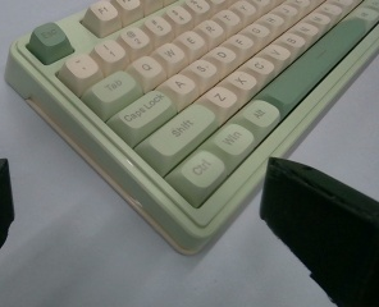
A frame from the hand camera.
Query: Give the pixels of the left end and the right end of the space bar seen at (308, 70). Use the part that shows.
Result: (266, 110) and (362, 21)
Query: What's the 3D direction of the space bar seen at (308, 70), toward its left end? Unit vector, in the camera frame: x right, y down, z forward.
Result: x=-0.60, y=0.54, z=-0.59
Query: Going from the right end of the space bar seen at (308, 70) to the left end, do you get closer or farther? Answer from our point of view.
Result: Closer.
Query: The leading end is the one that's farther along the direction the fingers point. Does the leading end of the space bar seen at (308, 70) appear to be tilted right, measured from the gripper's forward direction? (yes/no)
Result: Yes.
